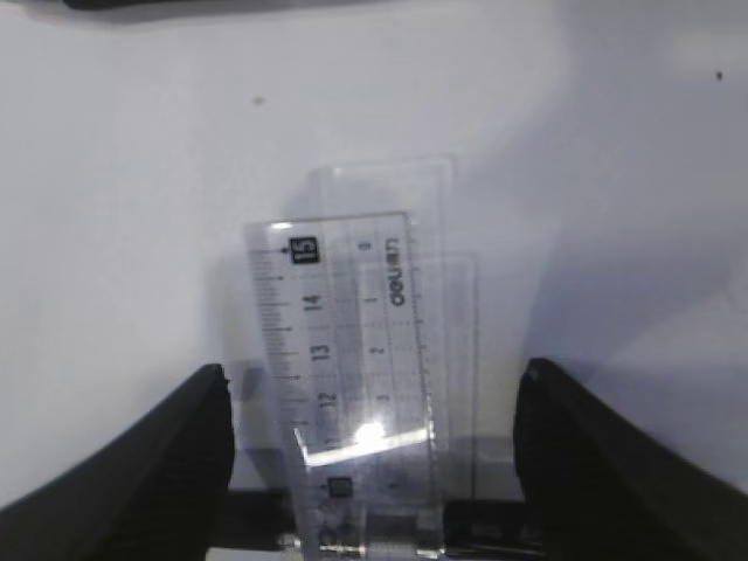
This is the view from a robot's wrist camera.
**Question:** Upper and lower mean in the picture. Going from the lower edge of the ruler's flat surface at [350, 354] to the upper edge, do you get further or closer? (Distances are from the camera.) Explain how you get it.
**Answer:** Normal (right, down, forward): x=-0.07, y=0.39, z=-0.92
Result: Closer.

